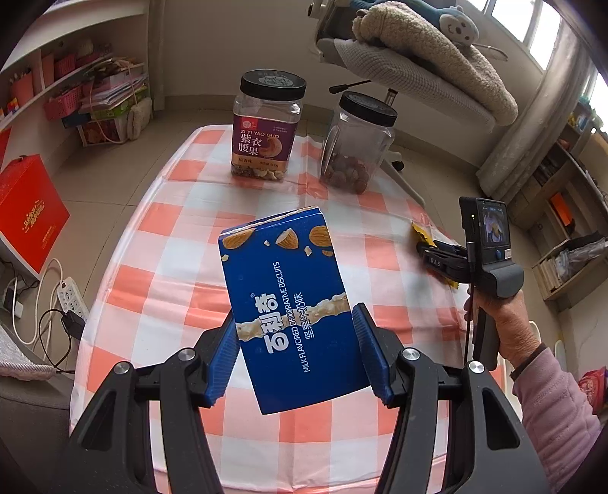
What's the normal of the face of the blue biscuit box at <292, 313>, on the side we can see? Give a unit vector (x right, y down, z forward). (0.03, -0.21, -0.98)
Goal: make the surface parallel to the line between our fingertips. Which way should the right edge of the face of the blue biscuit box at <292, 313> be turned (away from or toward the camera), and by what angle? 0°
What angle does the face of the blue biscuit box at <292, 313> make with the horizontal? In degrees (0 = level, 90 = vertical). 25°
